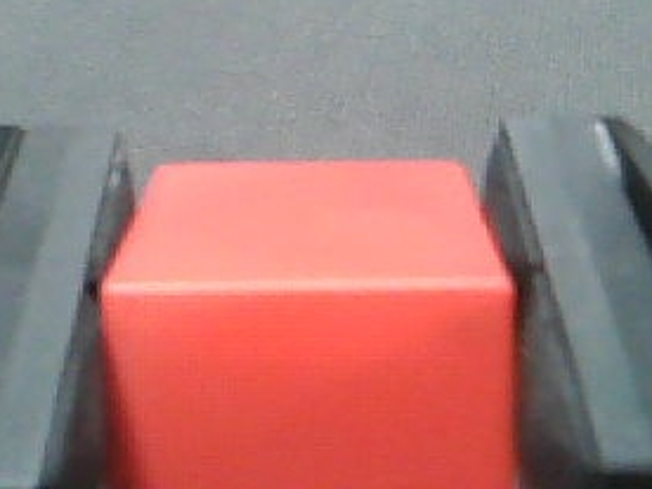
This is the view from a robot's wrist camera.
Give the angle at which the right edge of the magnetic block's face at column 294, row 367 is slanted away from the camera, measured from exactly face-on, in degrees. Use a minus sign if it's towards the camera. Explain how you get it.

Normal (right, down, forward): [0.07, 0.40, -0.91]
Result: 3

